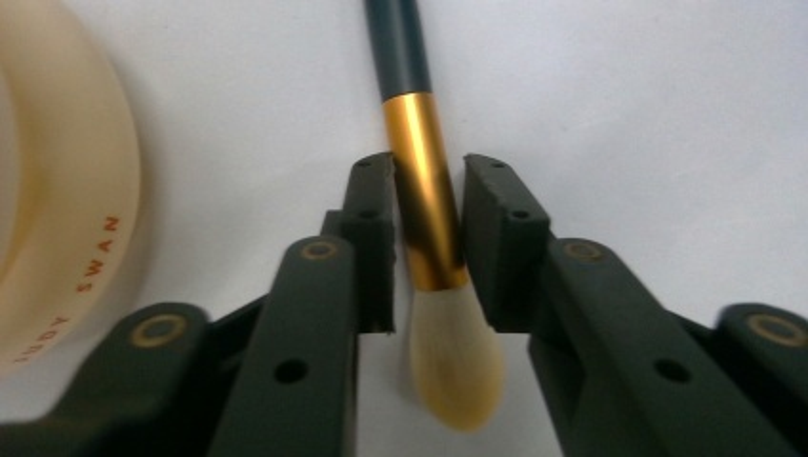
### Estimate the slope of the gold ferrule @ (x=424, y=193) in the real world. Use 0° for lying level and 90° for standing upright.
2°

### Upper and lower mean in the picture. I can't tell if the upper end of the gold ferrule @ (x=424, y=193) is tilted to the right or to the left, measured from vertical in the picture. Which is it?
to the left

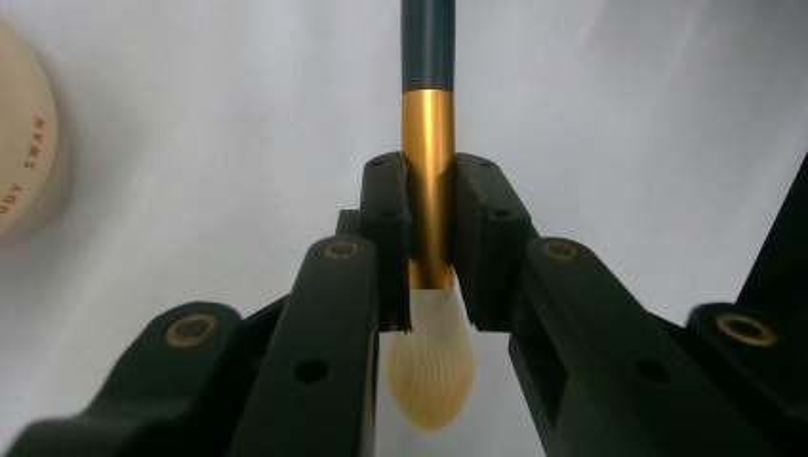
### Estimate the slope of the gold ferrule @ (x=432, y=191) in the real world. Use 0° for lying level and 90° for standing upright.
5°

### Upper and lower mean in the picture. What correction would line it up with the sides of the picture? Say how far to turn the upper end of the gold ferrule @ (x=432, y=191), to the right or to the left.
0°

